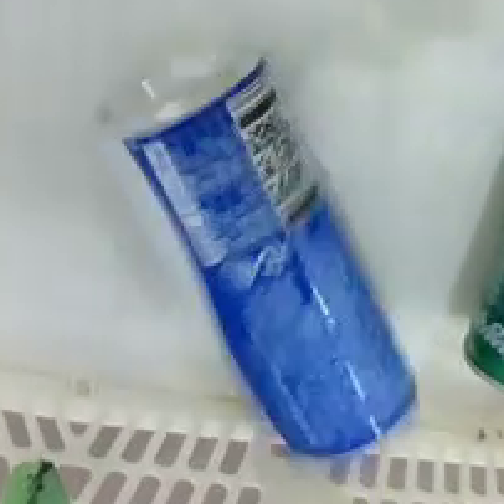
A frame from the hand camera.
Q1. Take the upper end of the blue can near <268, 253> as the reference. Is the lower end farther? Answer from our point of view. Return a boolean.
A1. true

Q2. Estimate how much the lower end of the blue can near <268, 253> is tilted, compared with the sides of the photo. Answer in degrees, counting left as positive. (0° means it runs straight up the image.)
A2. -26

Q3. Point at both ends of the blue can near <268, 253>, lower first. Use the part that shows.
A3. <364, 450> and <172, 57>

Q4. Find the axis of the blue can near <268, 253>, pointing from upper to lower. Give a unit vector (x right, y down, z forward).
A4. [0.41, 0.82, 0.41]

